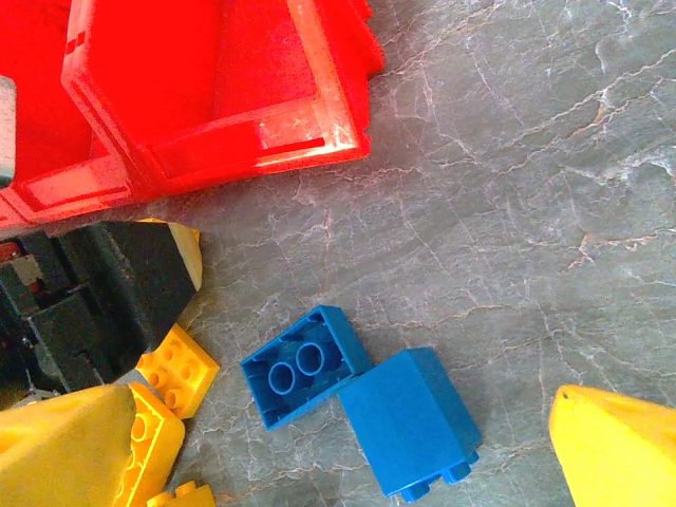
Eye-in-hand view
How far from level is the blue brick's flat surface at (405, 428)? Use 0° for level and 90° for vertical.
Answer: 0 degrees
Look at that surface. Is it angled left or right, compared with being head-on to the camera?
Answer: Left
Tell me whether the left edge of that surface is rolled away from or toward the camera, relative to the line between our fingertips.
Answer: Away
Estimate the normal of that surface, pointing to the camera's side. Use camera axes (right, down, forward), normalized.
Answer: [-0.46, -0.17, -0.87]
